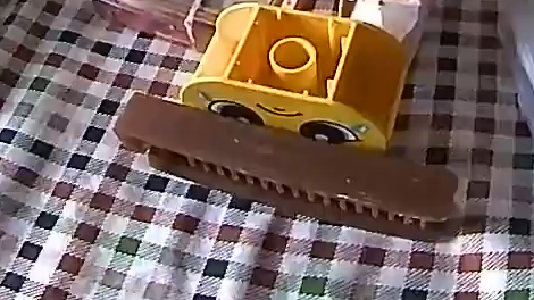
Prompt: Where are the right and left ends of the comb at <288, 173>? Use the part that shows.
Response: <463, 209> and <117, 118>

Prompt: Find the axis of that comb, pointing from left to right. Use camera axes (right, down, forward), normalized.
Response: (0.93, 0.28, -0.24)

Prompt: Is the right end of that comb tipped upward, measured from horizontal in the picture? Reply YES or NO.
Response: NO

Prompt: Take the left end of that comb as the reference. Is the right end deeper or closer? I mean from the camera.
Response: Closer.

